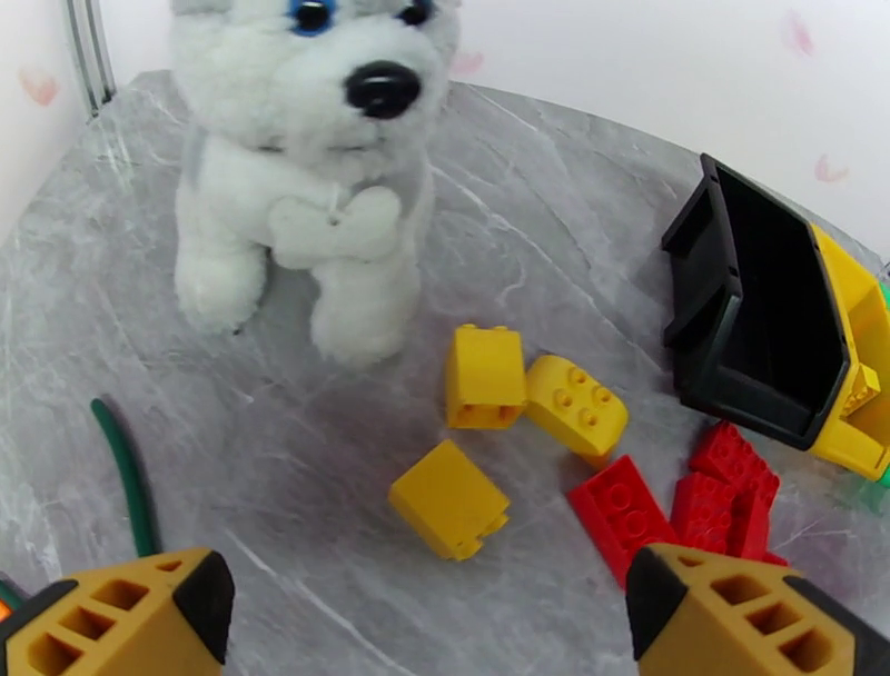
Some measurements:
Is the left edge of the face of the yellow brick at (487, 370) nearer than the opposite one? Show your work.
Normal (right, down, forward): x=0.17, y=-0.49, z=-0.85
Result: yes
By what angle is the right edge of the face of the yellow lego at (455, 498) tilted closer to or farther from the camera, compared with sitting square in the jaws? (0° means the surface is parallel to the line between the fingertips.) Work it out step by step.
Normal (right, down, forward): x=0.16, y=-0.49, z=-0.85
Line between the fingertips: x=1.00, y=0.00, z=0.04
Result: farther from the camera by 7°
